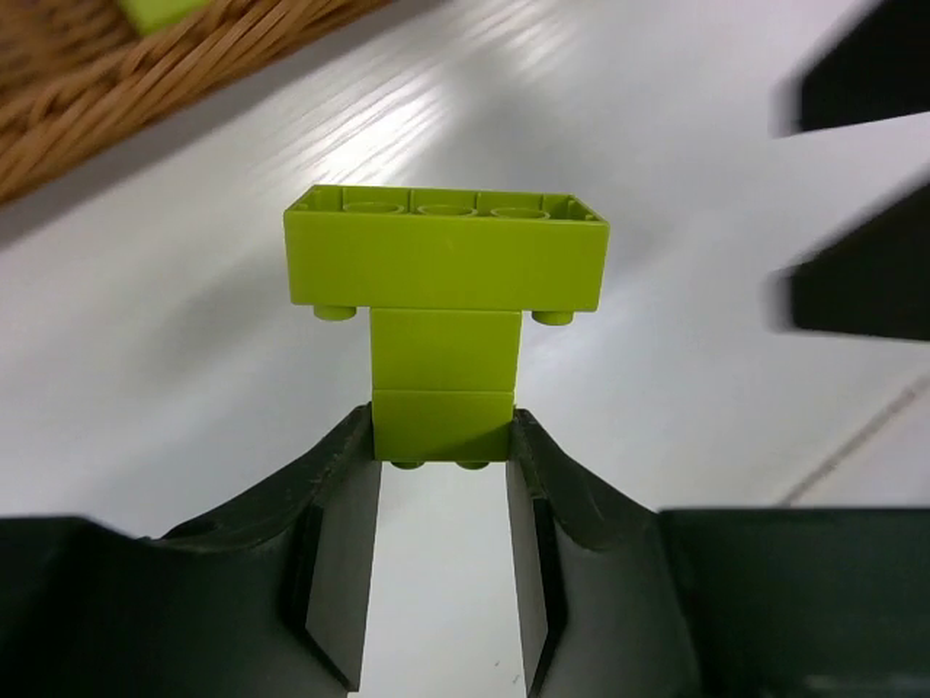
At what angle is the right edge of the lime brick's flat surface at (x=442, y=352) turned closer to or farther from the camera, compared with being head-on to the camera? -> Farther by 2 deg
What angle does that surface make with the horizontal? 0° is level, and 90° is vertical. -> 19 deg
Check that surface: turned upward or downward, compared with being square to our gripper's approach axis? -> Up
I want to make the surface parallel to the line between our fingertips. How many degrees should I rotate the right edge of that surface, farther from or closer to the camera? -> Turn it closer to the camera by 4 deg
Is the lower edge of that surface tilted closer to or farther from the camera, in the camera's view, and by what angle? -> Farther by 29 deg
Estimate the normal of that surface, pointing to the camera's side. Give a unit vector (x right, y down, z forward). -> x=0.07, y=0.47, z=-0.88
